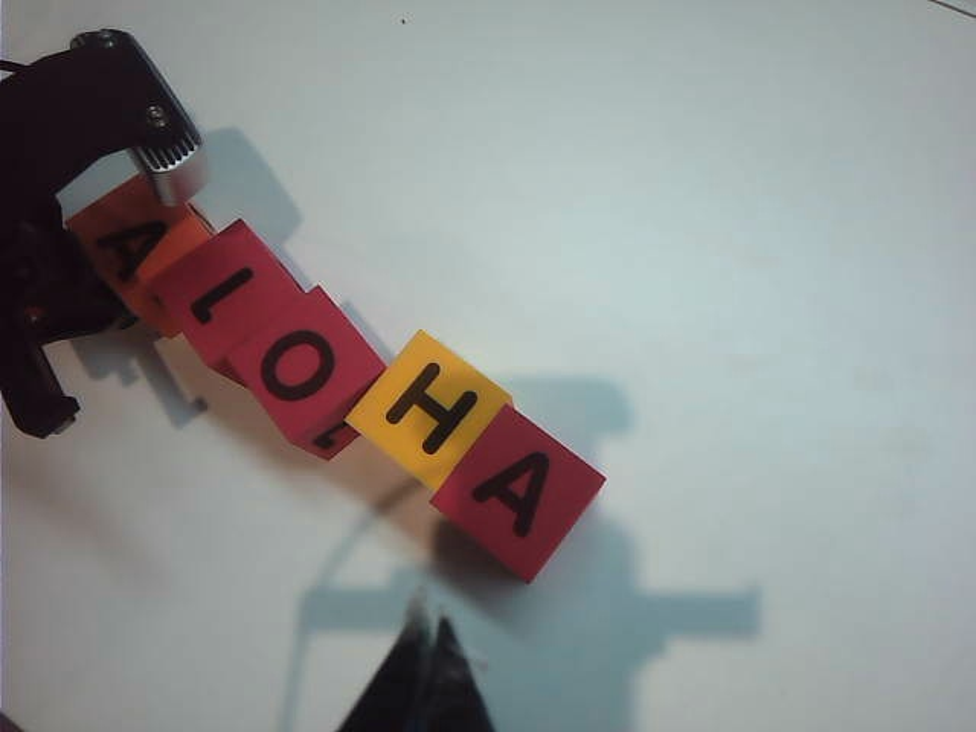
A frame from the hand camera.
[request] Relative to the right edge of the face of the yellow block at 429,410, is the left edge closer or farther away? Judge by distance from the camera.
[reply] Farther away
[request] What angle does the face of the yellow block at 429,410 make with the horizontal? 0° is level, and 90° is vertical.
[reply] 1°
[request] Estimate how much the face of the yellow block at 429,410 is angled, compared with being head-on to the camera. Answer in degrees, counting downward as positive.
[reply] -14
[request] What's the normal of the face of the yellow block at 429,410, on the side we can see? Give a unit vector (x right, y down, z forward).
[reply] [-0.09, -0.29, -0.95]
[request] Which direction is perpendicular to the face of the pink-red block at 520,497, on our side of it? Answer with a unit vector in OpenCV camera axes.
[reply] [-0.07, -0.28, -0.96]
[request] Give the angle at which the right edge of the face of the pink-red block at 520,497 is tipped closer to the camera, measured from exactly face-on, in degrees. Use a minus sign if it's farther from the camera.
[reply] 2
